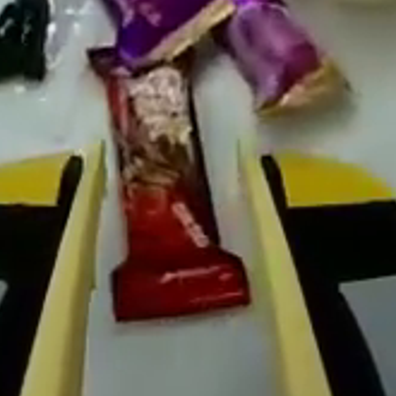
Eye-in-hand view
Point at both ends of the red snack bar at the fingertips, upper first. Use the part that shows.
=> x=141, y=44 and x=182, y=316
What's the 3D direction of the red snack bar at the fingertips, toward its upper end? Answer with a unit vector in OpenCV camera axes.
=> [-0.17, -0.96, 0.21]
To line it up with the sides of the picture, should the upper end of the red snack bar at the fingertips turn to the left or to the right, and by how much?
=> turn it right by 9°
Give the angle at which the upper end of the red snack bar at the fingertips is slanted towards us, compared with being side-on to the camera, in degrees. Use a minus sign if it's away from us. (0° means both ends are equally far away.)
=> -16
